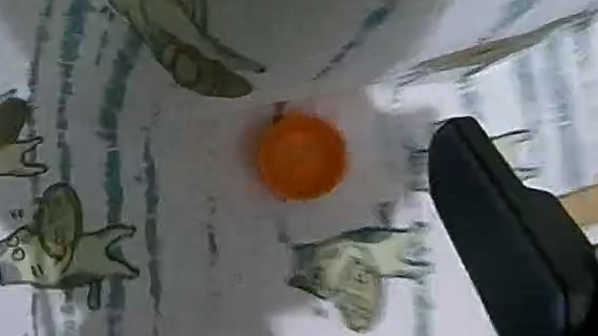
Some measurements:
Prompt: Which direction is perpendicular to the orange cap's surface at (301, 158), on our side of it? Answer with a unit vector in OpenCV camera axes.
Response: (0.15, 0.07, -0.99)

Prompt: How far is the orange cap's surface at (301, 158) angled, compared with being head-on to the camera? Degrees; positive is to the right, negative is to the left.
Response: 9

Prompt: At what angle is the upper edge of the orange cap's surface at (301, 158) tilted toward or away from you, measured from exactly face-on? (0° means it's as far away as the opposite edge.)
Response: toward by 3°

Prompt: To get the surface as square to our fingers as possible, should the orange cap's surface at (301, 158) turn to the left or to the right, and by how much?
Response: turn it right by 1°

